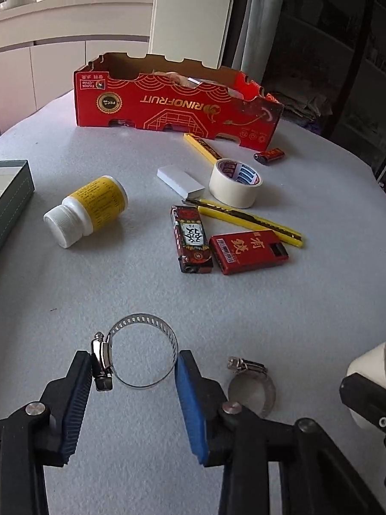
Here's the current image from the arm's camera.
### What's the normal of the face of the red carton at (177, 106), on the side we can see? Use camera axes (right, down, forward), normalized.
x=0.05, y=0.80, z=-0.60

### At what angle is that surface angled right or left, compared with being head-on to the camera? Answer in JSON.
{"direction": "right", "degrees": 3}

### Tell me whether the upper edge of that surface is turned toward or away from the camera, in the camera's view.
toward

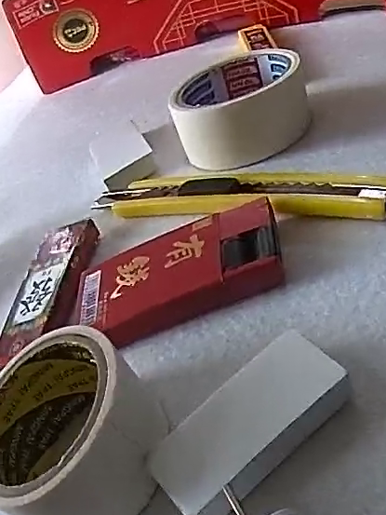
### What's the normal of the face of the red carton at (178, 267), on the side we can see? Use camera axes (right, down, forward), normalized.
x=-0.39, y=-0.67, z=-0.63

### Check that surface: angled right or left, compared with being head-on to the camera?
left

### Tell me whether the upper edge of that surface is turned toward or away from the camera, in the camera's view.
away

